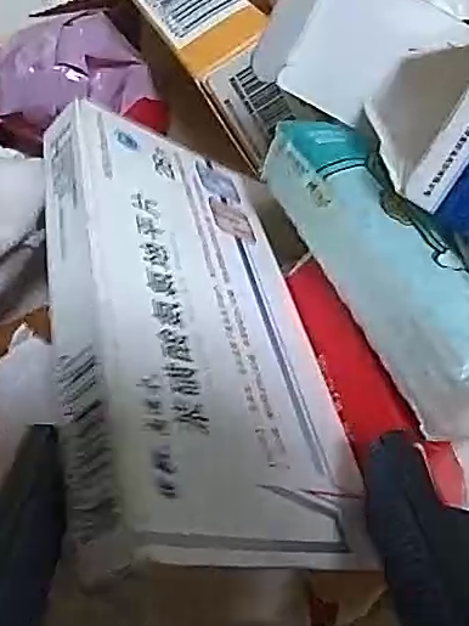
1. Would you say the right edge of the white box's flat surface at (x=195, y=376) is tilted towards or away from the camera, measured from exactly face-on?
away from the camera
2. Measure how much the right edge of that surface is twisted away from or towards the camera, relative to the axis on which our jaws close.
29 deg away from the camera
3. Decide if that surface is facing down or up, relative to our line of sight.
up
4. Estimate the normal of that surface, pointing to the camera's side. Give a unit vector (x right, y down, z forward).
x=0.50, y=-0.62, z=-0.60
